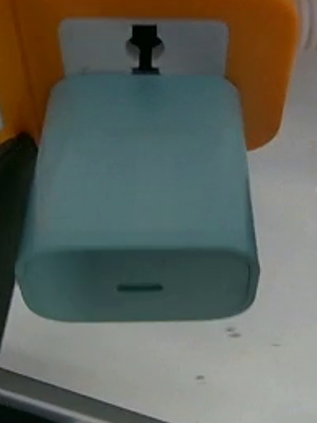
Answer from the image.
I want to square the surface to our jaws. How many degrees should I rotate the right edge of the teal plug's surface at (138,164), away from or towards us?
Turn it 3 degrees towards us
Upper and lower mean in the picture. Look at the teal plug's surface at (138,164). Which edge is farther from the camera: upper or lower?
The upper edge
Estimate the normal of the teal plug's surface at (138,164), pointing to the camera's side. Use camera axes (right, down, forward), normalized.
x=0.01, y=-0.53, z=-0.84
